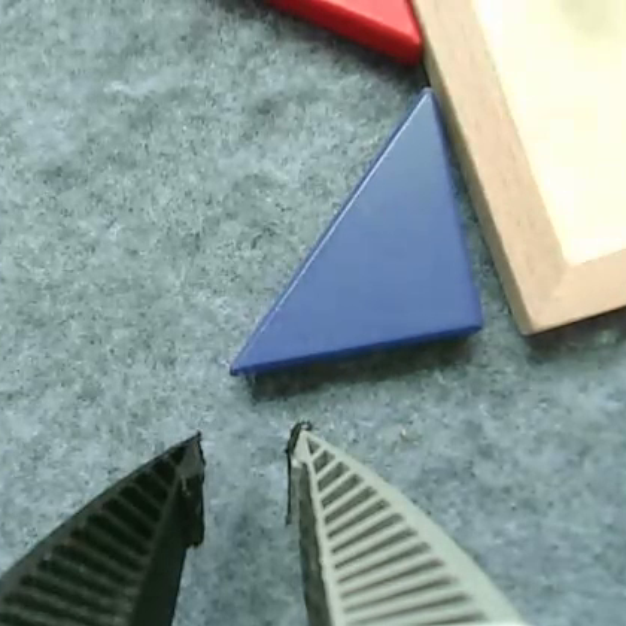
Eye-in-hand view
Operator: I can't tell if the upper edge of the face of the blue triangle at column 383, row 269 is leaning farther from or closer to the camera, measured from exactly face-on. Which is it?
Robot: farther
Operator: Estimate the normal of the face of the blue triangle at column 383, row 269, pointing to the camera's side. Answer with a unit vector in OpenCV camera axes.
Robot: x=-0.03, y=-0.16, z=-0.99
